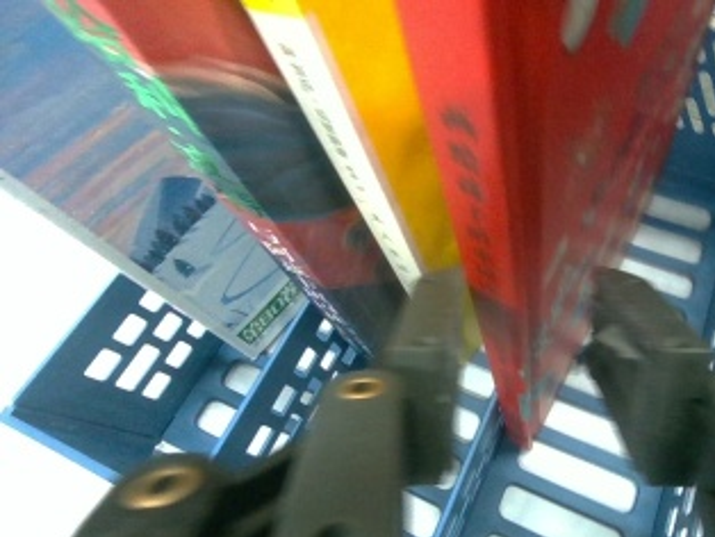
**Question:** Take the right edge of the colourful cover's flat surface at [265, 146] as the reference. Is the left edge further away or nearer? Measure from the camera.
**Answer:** nearer

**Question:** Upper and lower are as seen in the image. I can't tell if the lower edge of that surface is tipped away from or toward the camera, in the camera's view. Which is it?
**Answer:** away

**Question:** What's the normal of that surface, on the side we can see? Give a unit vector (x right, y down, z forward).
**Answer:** x=0.75, y=0.44, z=-0.49

